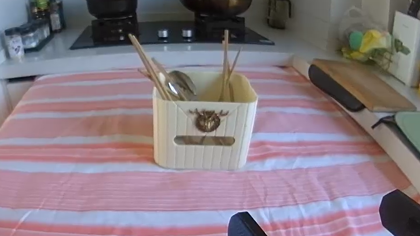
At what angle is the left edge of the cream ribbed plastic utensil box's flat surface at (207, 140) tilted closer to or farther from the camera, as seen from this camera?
Closer by 6 degrees

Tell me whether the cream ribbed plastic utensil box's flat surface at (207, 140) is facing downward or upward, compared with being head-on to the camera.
Down

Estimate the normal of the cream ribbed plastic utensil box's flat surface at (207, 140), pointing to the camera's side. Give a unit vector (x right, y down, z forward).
(0.10, 0.49, -0.86)

